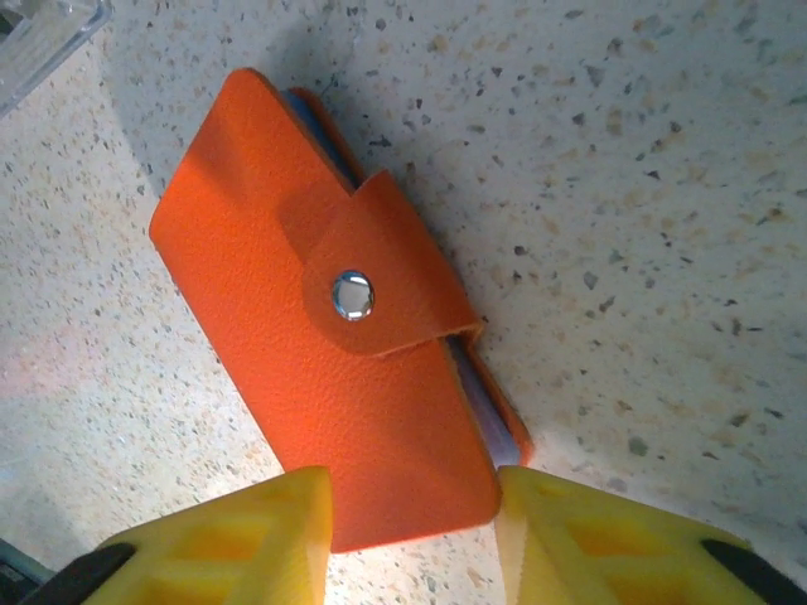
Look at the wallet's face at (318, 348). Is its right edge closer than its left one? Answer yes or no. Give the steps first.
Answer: Normal (right, down, forward): [-0.53, 0.25, -0.81]
Result: yes
